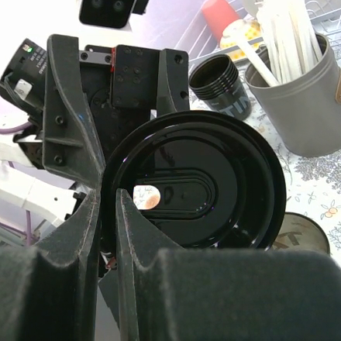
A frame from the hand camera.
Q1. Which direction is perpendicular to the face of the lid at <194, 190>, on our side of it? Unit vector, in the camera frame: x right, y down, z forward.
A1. x=0.20, y=0.36, z=-0.91

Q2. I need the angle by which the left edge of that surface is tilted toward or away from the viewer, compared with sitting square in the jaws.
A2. 1 degree toward the viewer

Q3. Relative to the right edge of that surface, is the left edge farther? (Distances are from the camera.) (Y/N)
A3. N

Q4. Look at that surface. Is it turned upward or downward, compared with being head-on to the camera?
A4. Downward

